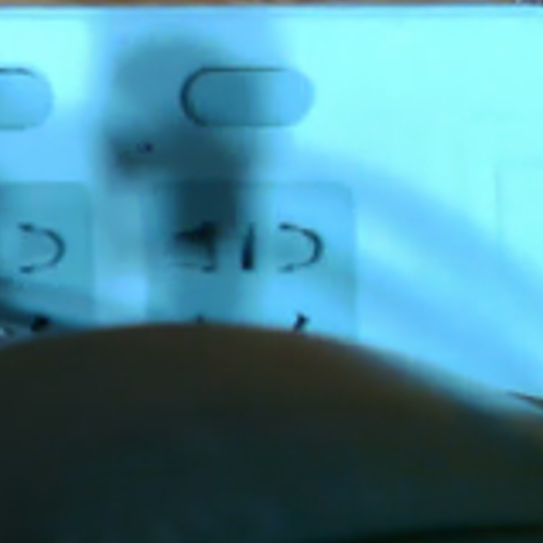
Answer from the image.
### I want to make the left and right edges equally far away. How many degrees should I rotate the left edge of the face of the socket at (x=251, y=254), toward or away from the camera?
Turn it 26° away from the camera.

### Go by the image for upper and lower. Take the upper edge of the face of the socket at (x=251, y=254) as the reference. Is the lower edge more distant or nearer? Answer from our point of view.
More distant.

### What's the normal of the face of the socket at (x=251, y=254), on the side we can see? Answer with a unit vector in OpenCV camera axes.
[0.45, 0.17, -0.88]

